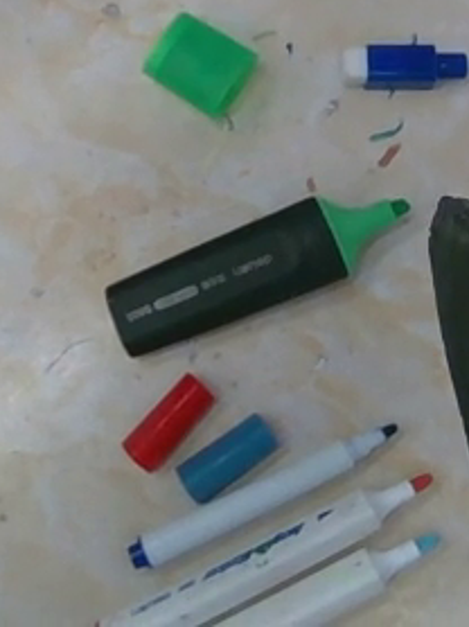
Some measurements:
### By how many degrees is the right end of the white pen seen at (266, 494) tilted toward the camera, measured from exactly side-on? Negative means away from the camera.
0

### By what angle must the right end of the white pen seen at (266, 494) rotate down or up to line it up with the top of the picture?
Turn it 27 degrees down.

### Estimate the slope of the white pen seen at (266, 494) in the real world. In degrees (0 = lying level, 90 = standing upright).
2 degrees.

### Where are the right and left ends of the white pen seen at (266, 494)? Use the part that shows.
(397, 428) and (131, 562)

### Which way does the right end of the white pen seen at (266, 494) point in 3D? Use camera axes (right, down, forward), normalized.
[0.90, -0.43, 0.05]

